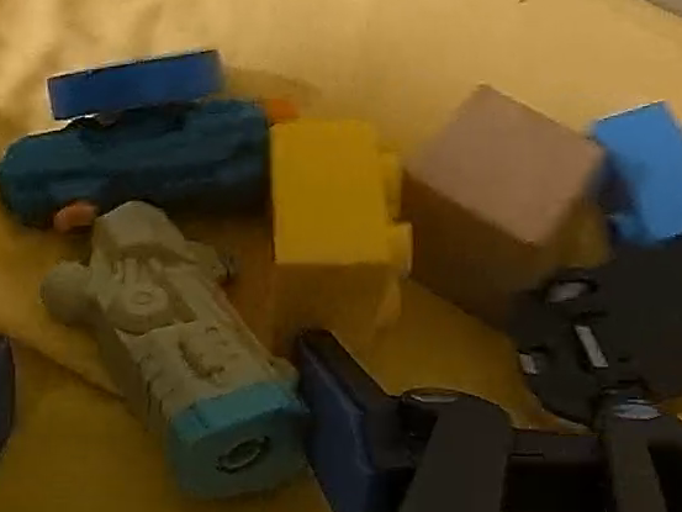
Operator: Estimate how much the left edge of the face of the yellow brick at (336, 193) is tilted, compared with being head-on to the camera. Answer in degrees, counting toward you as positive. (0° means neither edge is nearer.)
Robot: 0
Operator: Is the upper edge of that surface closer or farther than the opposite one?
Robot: Farther.
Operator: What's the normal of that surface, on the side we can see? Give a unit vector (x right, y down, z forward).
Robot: (0.01, -0.54, -0.84)
